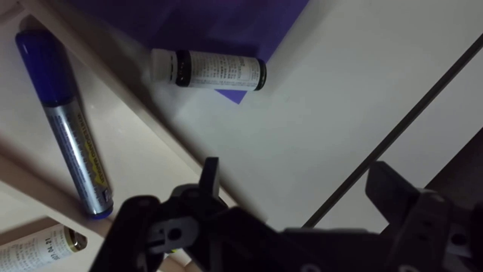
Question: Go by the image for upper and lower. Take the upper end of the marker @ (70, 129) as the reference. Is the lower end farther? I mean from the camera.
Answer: yes

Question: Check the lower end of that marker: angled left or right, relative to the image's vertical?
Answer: right

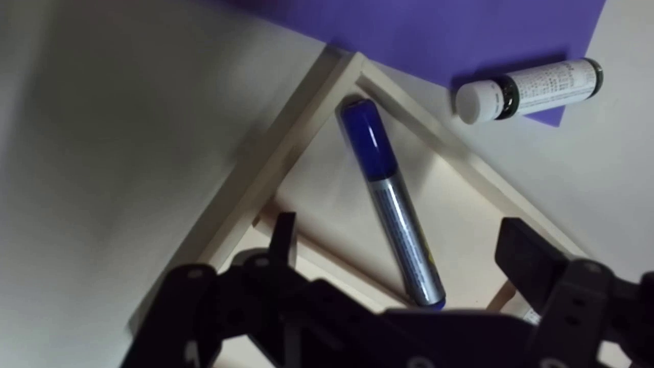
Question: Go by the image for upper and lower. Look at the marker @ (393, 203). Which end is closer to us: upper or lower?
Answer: upper

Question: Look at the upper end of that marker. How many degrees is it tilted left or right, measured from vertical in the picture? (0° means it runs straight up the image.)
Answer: left by 21 degrees

